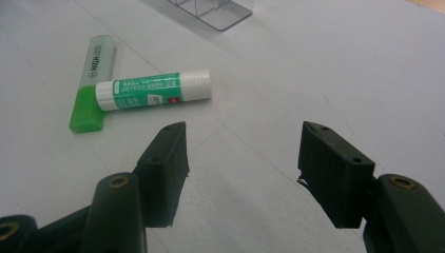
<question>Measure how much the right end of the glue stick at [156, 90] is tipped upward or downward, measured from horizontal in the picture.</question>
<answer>8 deg upward</answer>
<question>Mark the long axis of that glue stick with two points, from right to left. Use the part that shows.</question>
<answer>[210, 82] and [96, 98]</answer>
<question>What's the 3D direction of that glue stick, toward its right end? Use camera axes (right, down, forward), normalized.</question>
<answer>[0.99, -0.15, 0.06]</answer>
